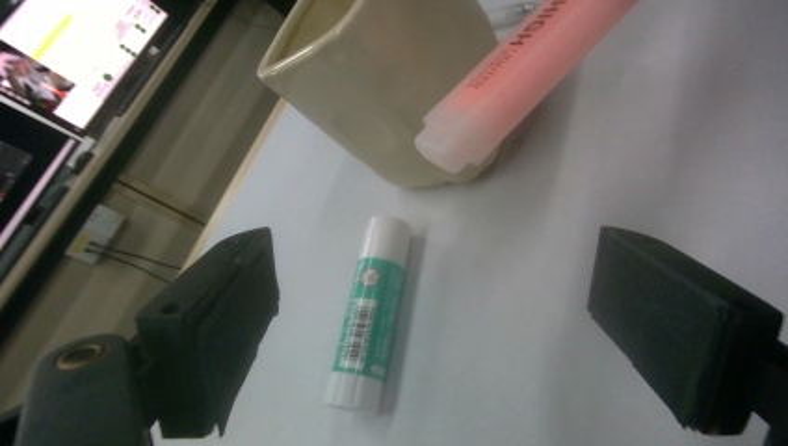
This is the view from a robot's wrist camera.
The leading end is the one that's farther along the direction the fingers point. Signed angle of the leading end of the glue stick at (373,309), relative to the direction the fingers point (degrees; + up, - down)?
43

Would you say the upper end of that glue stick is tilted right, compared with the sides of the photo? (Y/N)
Y

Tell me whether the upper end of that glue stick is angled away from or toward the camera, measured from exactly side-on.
away

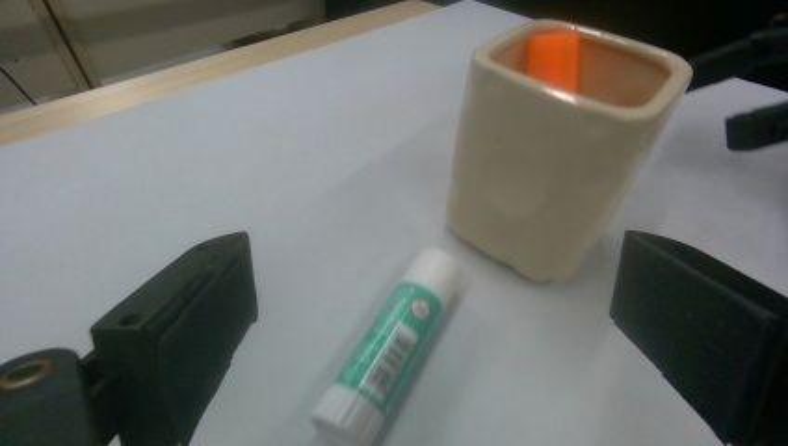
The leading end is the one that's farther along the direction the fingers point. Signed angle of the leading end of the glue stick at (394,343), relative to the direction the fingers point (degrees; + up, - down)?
26

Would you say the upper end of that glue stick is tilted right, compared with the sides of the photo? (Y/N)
Y

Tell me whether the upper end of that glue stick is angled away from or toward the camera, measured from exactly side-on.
away

